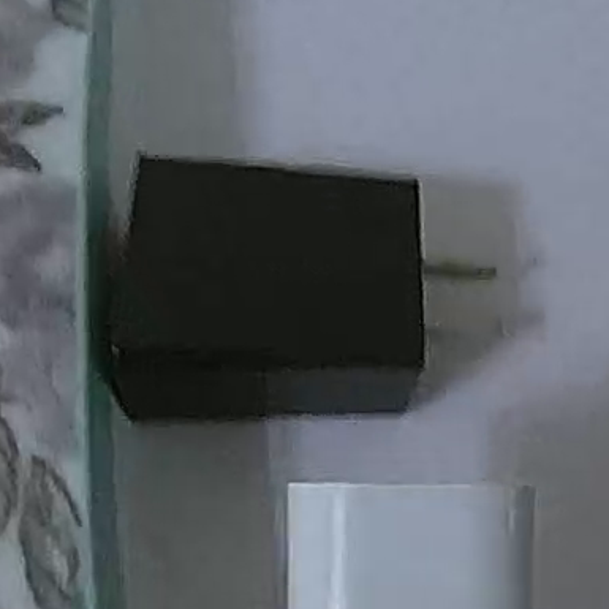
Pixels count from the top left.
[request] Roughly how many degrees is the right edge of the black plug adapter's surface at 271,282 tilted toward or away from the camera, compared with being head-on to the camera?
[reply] 4° away
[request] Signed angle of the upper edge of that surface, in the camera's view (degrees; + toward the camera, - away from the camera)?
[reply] -27
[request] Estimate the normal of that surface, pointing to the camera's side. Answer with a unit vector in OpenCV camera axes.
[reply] [0.09, -0.43, -0.90]
